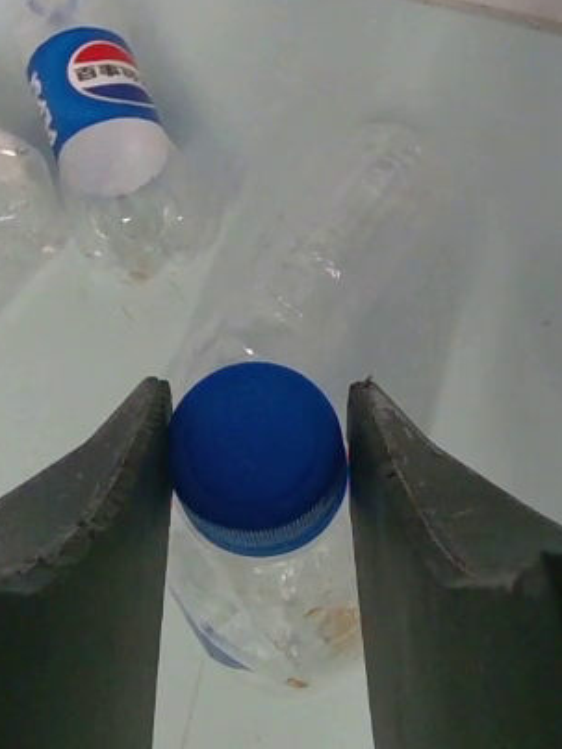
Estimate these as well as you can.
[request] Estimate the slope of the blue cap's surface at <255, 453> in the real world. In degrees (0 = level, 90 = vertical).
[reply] 5°
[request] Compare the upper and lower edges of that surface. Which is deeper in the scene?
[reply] the upper edge
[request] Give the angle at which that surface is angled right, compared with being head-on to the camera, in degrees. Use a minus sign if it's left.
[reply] 2
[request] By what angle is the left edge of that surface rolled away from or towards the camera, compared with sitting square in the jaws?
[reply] 3° towards the camera
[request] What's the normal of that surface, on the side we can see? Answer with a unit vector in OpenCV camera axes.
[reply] x=0.07, y=-0.35, z=-0.93
